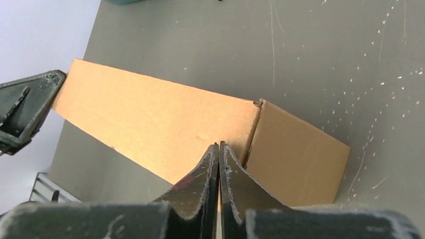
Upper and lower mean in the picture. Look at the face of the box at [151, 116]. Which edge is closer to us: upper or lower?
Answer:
lower
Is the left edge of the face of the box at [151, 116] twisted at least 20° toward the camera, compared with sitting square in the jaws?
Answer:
no
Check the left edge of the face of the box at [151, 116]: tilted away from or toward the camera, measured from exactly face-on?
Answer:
away
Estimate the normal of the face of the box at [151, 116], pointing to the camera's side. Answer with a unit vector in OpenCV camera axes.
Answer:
(-0.59, -0.30, -0.75)
